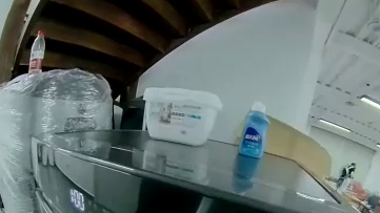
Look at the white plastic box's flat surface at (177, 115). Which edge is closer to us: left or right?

Right.

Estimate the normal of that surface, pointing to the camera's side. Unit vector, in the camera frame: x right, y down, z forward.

[-0.37, -0.09, -0.93]

